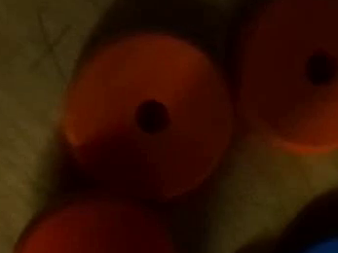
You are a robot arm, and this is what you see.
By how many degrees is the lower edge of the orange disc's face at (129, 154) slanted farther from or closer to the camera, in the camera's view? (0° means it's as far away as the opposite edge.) 7 degrees farther from the camera.
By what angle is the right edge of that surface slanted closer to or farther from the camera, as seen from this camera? 6 degrees farther from the camera.
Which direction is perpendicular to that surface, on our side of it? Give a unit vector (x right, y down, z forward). [0.16, 0.09, -0.98]
